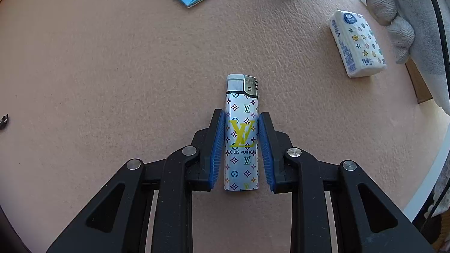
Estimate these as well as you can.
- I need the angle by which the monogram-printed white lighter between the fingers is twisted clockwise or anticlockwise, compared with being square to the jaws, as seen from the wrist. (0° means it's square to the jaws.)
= Anticlockwise by 2 degrees.
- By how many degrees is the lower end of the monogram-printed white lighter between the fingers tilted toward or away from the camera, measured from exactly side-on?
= Toward the camera by 5 degrees.
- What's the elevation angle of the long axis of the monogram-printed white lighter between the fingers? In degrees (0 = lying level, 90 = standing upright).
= 0 degrees.
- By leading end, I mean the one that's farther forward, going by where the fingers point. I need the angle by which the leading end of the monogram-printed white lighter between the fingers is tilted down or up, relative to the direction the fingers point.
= Up by 49 degrees.
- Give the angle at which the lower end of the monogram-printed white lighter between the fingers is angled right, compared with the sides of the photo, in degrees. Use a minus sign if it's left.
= 1
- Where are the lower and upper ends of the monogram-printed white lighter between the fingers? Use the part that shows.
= (x=242, y=191) and (x=239, y=74)
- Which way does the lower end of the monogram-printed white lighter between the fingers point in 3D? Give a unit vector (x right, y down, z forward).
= [0.00, 0.99, -0.12]
